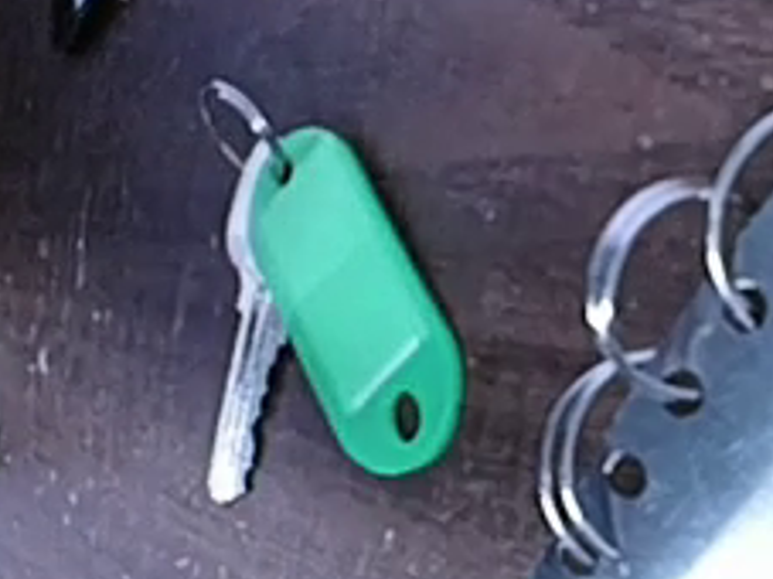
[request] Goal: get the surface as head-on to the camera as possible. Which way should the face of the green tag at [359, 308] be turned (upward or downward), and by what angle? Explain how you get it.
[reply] Normal (right, down, forward): [-0.70, -0.04, -0.71]
Result: Turn it down by 2°.
